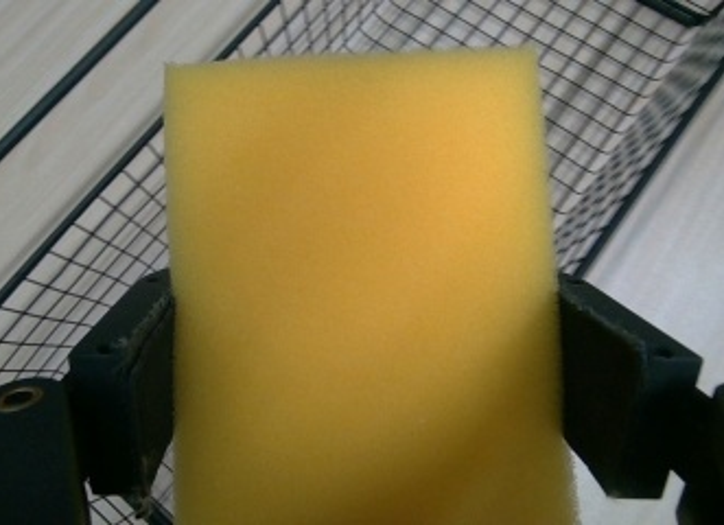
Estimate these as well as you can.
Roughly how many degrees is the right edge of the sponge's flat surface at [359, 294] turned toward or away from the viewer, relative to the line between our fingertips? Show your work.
Normal (right, down, forward): [0.11, -0.03, -0.99]
Line between the fingertips: [1.00, 0.01, 0.10]
Result: 0 deg
